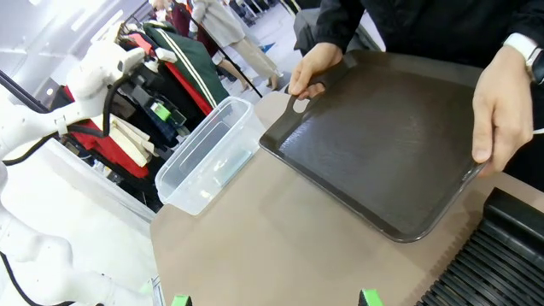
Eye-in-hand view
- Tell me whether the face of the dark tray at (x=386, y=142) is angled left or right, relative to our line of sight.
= left
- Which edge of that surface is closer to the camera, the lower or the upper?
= the lower edge
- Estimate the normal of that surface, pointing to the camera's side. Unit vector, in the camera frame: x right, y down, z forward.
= [-0.63, -0.60, -0.49]
